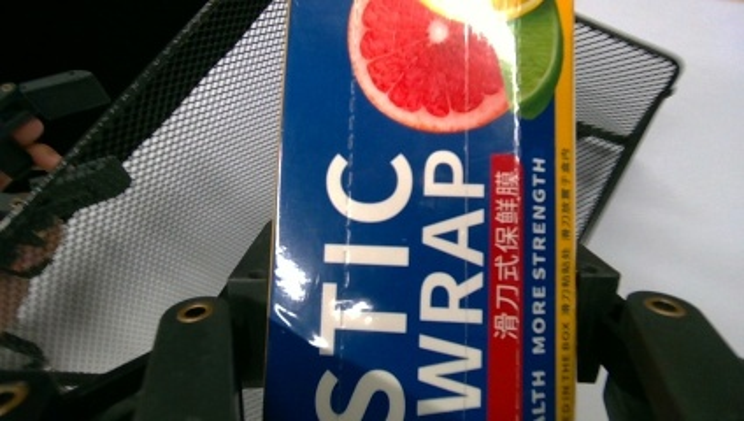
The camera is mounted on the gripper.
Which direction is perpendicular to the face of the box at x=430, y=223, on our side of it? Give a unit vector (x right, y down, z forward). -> x=-0.06, y=-0.09, z=-0.99
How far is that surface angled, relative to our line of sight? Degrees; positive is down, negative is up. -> -3
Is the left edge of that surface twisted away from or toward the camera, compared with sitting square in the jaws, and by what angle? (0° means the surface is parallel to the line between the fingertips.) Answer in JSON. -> {"direction": "away", "degrees": 4}
